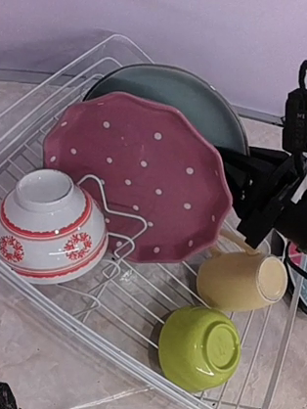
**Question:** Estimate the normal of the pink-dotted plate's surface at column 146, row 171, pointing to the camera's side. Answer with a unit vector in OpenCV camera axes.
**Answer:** (-0.29, 0.55, -0.79)

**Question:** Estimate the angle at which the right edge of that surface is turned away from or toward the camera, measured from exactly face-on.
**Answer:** 20° toward

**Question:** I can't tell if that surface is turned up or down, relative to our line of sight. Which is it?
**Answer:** down

